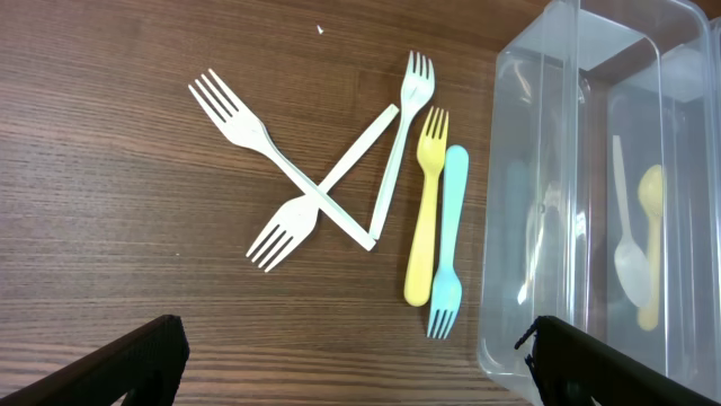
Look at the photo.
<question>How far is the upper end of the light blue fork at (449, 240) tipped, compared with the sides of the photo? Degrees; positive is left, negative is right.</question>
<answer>-5</answer>
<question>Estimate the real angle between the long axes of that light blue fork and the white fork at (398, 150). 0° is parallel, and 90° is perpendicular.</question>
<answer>10°</answer>
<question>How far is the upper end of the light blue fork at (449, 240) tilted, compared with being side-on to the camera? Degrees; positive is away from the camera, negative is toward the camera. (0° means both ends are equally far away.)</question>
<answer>10</answer>
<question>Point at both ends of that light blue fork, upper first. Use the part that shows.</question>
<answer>(457, 145) and (441, 339)</answer>
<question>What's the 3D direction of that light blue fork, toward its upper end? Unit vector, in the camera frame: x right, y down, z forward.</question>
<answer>x=0.14, y=-0.96, z=0.23</answer>
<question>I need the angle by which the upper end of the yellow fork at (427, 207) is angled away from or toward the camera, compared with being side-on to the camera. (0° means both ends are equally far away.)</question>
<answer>14° away</answer>
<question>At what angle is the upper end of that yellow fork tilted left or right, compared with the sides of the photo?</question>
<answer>6° right</answer>
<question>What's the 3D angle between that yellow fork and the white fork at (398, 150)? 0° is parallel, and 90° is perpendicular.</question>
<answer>10°</answer>
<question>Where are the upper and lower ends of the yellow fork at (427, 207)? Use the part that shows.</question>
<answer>(437, 108) and (417, 306)</answer>
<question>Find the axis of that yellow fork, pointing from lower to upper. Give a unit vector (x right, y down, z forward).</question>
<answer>x=0.14, y=-0.97, z=0.21</answer>
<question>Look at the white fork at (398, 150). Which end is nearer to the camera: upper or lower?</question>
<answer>Lower</answer>
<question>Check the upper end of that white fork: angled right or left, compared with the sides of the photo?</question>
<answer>Right</answer>
